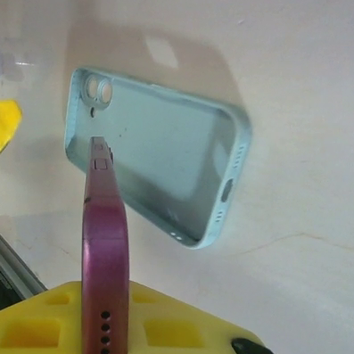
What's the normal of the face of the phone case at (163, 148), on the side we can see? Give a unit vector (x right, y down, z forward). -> (-0.68, 0.05, -0.73)
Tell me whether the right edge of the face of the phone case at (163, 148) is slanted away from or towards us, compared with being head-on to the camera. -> towards us
